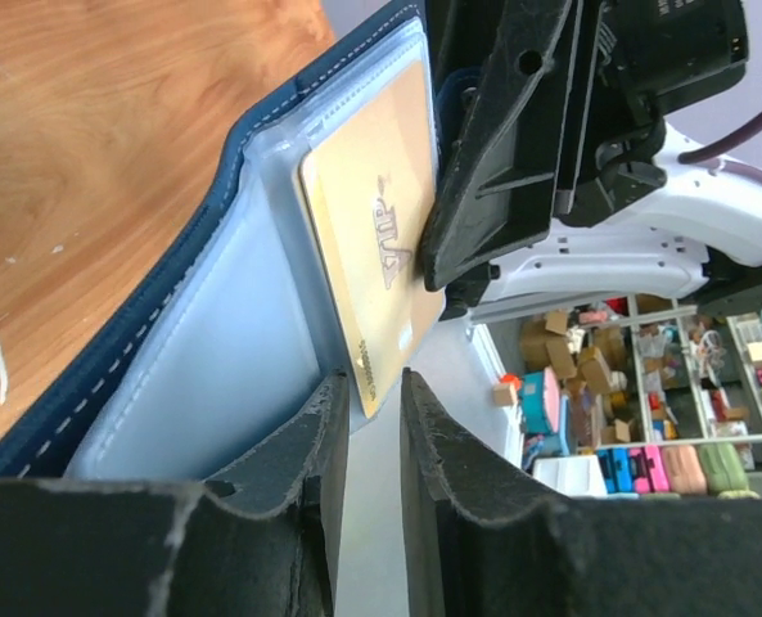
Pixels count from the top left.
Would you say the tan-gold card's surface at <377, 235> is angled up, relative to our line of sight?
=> No
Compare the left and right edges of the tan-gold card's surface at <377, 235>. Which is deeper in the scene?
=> The right edge
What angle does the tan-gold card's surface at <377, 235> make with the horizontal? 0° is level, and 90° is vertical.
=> 23 degrees
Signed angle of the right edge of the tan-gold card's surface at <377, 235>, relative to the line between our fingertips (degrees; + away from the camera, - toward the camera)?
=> 61
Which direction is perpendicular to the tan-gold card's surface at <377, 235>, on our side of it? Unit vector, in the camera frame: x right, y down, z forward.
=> [0.88, 0.21, -0.43]
